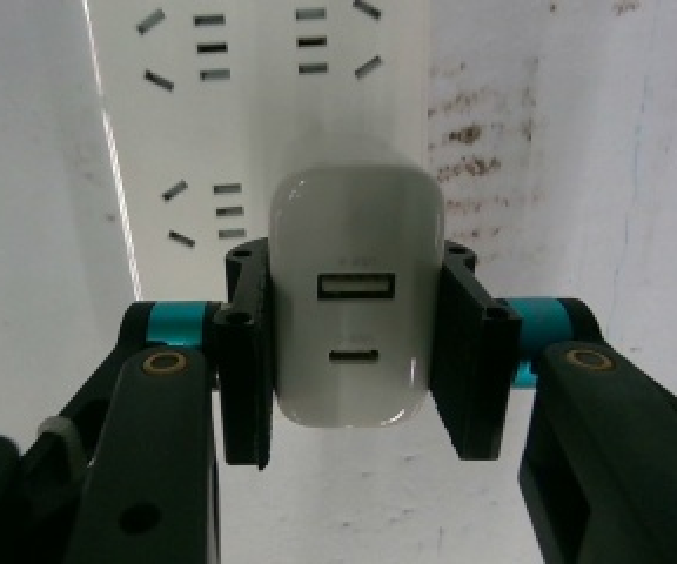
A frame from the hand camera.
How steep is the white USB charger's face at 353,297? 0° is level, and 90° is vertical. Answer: 6°
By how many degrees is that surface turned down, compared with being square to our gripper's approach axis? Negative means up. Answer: -1
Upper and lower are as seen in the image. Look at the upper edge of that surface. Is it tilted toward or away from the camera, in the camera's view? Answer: Toward the camera
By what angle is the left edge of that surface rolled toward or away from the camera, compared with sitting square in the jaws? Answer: 2° away from the camera
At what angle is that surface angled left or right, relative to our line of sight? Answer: 5° right
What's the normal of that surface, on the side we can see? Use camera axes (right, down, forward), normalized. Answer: [0.06, 0.29, -0.96]
